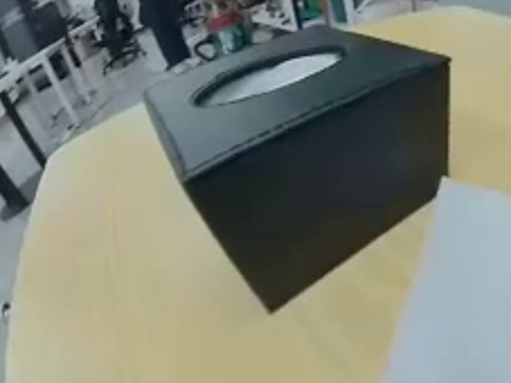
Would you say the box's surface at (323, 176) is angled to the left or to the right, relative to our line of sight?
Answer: to the right
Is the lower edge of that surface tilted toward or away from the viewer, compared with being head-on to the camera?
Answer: away from the viewer
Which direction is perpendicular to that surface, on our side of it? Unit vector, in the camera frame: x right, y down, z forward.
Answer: (0.34, 0.42, -0.84)
